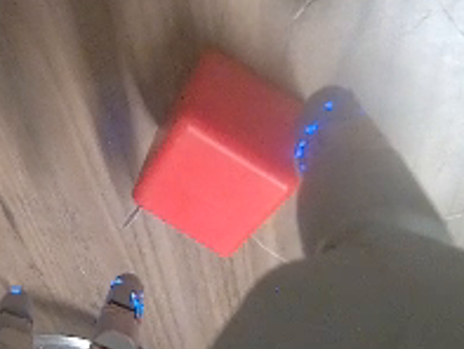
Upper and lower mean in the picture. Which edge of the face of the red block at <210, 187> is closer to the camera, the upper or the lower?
The upper edge
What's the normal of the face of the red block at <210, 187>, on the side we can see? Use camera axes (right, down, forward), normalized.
x=-0.12, y=0.59, z=-0.80
